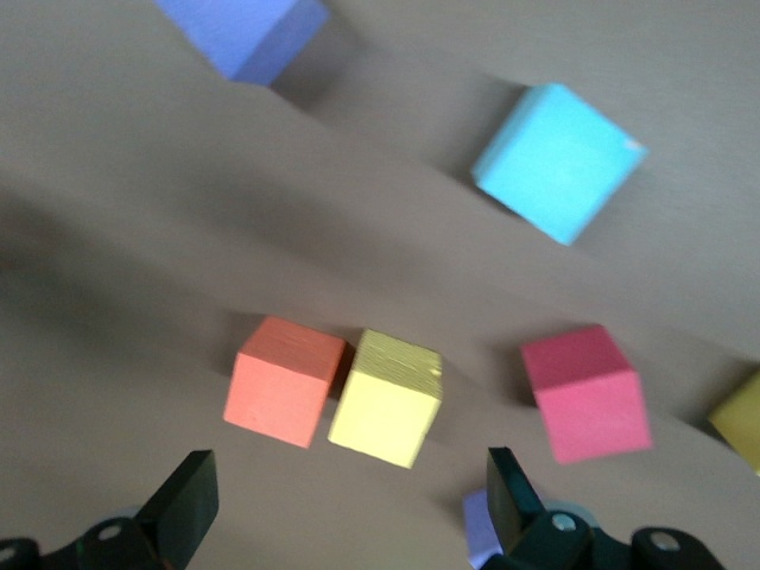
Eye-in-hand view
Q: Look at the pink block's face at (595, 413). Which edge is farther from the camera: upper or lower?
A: The lower edge.
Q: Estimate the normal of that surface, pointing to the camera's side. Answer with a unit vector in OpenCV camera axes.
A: (-0.14, 0.35, -0.93)
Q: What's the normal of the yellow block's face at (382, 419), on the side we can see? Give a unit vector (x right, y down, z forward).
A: (-0.12, 0.36, -0.93)
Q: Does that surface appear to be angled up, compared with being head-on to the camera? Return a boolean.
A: False
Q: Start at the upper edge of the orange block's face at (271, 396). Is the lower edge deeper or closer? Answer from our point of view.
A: Deeper.
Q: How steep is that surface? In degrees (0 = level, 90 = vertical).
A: 1 degree.
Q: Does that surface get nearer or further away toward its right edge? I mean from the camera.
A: Nearer.
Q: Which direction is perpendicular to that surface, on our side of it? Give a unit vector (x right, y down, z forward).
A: (-0.12, 0.35, -0.93)
